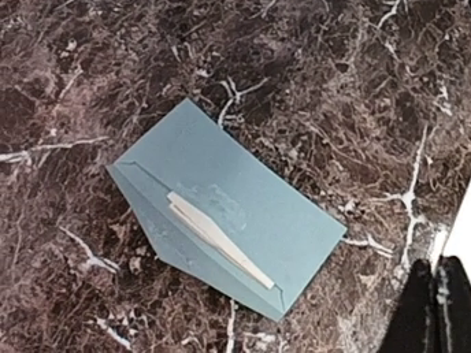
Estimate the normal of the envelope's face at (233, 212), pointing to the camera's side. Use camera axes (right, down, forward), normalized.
[0.03, -0.35, -0.93]
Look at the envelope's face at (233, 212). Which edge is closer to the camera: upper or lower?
lower
